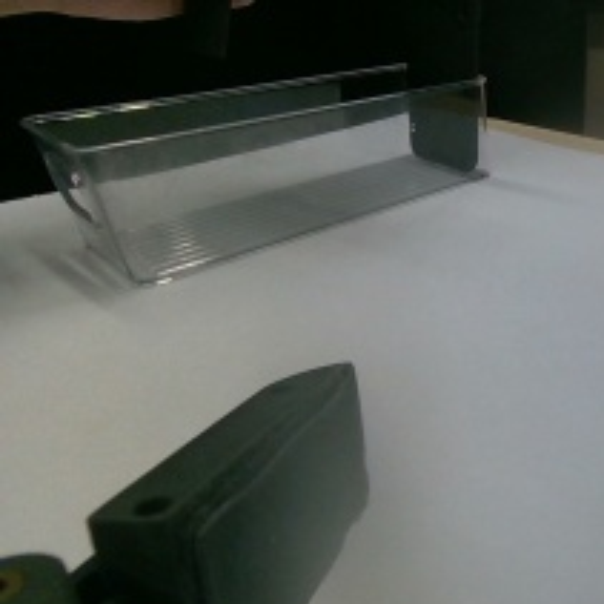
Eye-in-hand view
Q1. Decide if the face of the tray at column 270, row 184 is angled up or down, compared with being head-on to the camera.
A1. Down.

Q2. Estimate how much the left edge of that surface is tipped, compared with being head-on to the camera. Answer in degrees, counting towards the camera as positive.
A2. 27

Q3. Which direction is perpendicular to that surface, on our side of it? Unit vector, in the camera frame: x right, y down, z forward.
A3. x=0.48, y=0.37, z=-0.79

